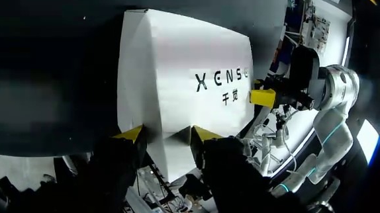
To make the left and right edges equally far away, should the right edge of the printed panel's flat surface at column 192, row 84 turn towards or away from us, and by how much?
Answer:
turn it 47° towards us
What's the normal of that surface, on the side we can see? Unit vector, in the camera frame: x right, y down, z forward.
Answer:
(0.72, 0.19, -0.67)
